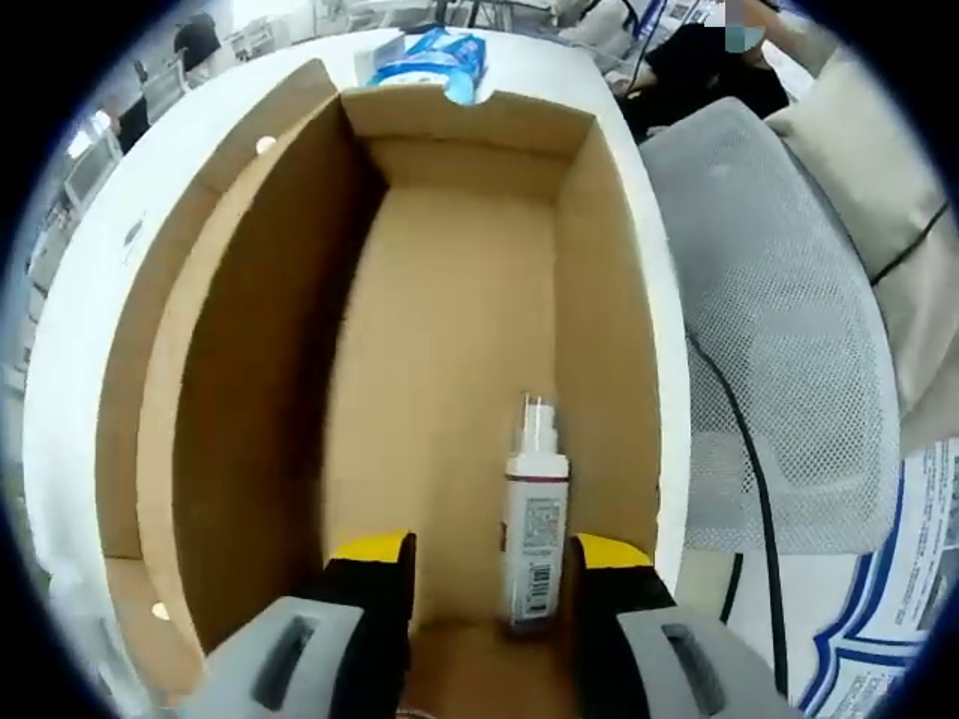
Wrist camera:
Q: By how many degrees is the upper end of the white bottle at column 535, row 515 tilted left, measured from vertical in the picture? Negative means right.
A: -3
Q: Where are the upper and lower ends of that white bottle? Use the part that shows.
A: column 538, row 396 and column 527, row 633
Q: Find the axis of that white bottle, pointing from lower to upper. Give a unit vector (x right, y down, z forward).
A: x=0.06, y=-0.93, z=0.37
